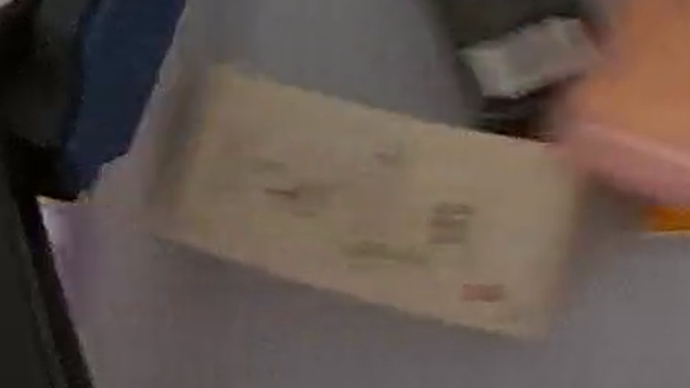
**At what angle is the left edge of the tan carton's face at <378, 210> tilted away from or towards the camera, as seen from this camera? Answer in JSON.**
{"direction": "away", "degrees": 7}

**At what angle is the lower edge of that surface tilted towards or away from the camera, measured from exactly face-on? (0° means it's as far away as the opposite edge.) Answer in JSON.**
{"direction": "towards", "degrees": 3}

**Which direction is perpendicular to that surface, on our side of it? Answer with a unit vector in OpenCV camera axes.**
(-0.15, -0.08, -0.99)

